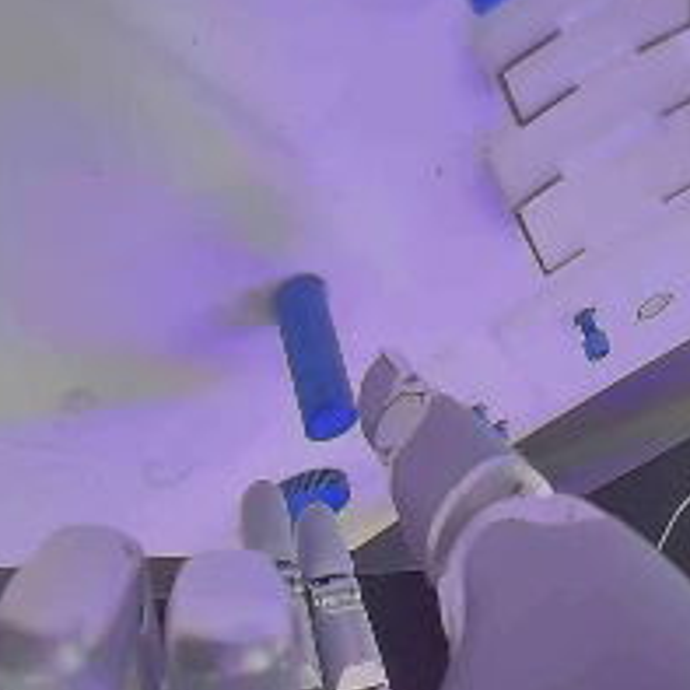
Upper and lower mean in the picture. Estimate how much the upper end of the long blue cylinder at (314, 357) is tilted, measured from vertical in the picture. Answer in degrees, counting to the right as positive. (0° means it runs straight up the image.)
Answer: -15
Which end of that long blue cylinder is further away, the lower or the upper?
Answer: Upper.
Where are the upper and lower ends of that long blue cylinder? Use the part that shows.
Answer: (293, 277) and (336, 436)
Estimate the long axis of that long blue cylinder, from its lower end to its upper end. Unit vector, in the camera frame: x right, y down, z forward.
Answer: (-0.29, -0.75, 0.60)
